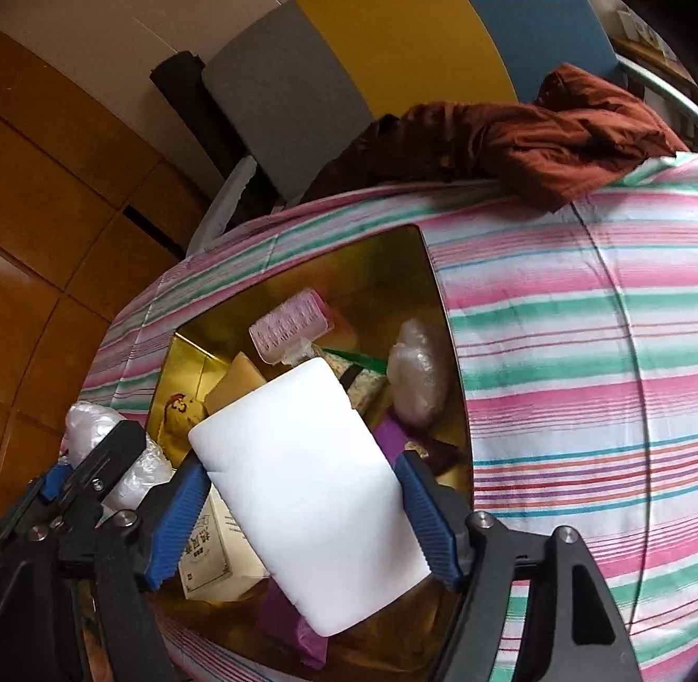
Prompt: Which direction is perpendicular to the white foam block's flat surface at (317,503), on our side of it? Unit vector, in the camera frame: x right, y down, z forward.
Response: x=0.20, y=-0.34, z=-0.92

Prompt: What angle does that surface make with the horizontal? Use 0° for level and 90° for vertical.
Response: 41 deg

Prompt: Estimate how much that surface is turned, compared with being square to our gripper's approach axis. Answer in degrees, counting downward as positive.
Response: -30

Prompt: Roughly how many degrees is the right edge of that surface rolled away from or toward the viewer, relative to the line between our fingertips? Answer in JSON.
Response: {"direction": "away", "degrees": 3}

